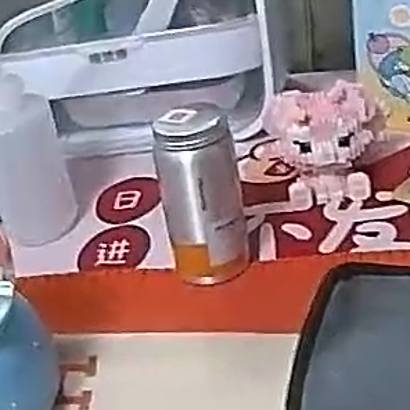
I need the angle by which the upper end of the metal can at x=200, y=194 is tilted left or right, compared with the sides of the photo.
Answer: left by 10 deg
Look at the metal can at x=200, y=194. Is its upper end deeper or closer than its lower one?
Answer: closer
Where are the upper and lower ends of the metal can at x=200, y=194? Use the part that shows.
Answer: x=185, y=106 and x=217, y=283
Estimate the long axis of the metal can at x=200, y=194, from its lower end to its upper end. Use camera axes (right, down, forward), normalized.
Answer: [-0.17, -0.88, -0.45]
